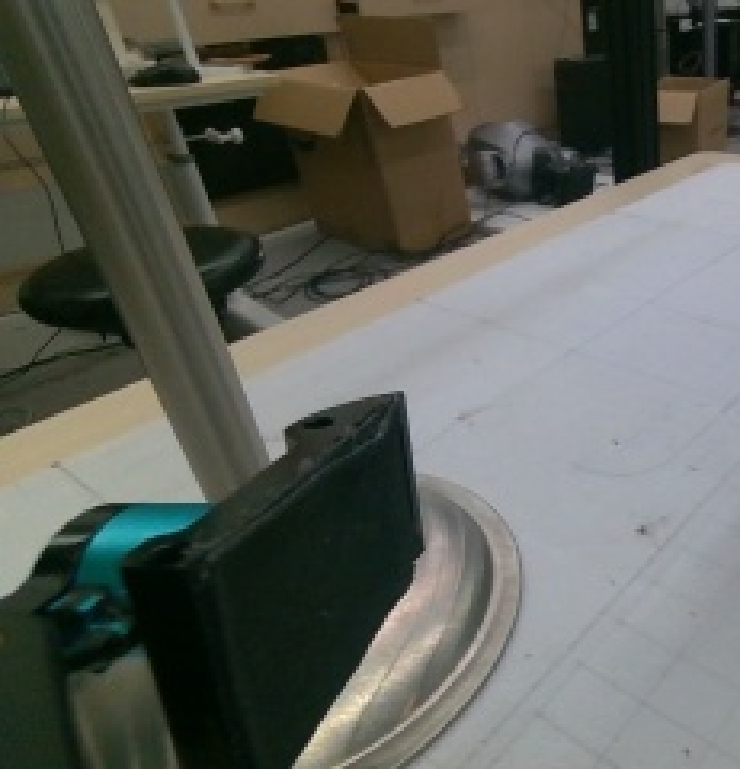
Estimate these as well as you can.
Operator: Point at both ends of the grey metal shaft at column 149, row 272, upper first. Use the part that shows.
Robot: column 31, row 0 and column 240, row 490
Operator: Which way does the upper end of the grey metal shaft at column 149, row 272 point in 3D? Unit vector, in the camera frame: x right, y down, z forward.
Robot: x=-0.22, y=-0.87, z=-0.44
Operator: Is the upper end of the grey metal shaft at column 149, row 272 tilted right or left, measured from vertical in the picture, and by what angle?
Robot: left by 23°
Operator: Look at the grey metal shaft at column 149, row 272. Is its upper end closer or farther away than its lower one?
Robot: closer
